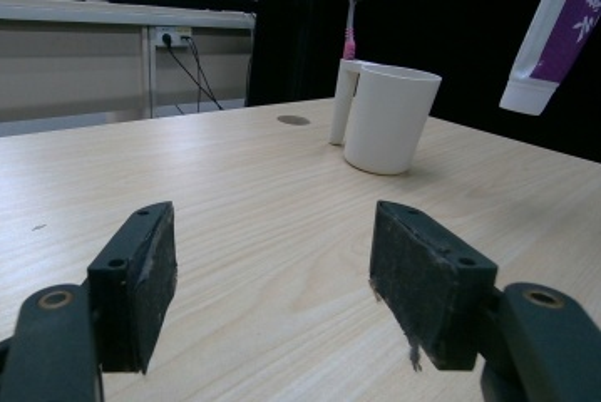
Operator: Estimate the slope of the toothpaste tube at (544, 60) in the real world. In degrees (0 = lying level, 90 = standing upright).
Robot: 85°
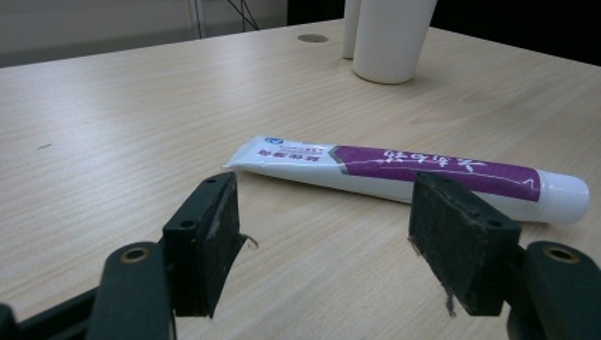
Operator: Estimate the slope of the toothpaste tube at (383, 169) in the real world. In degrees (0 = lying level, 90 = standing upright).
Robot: 5°
